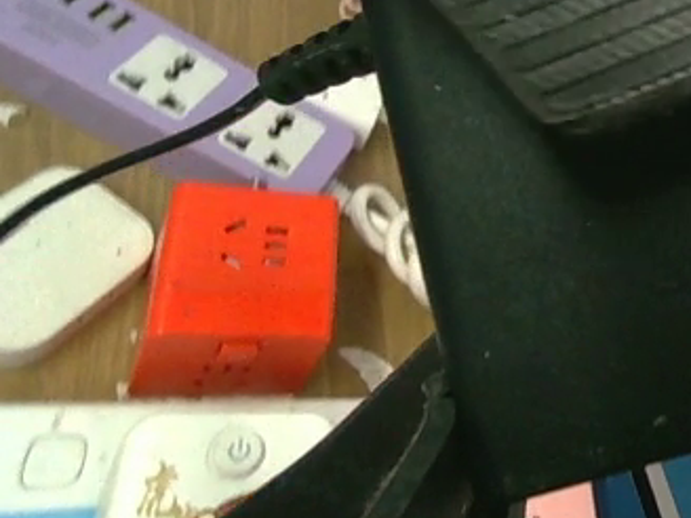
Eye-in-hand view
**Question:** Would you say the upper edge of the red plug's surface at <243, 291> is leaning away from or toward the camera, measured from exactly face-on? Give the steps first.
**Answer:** Normal (right, down, forward): x=0.25, y=-0.44, z=-0.86
Result: away from the camera

